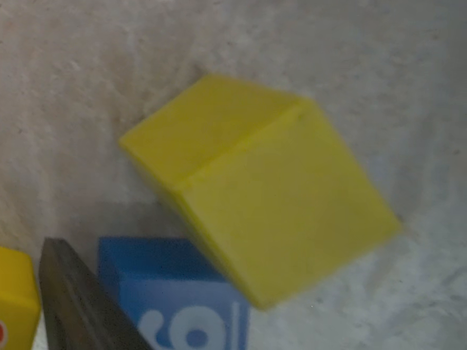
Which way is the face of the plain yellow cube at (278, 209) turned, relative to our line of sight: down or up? Down.
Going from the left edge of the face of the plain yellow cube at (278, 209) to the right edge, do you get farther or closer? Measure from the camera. Farther.
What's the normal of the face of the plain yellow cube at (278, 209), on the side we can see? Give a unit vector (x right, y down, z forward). [0.50, 0.35, -0.79]
